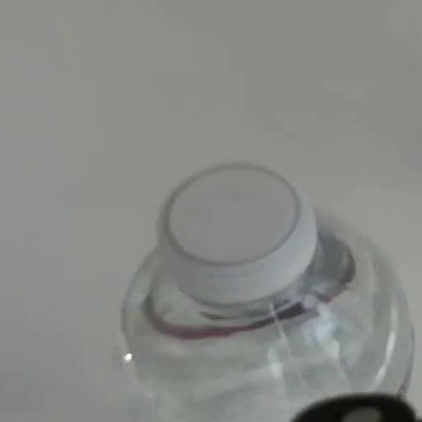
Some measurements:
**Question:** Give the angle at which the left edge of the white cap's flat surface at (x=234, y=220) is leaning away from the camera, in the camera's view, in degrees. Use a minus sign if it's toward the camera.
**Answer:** 11

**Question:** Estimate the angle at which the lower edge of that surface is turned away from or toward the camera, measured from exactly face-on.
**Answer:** 30 deg toward

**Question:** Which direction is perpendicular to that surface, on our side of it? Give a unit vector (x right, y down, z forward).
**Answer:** (-0.18, -0.51, -0.84)

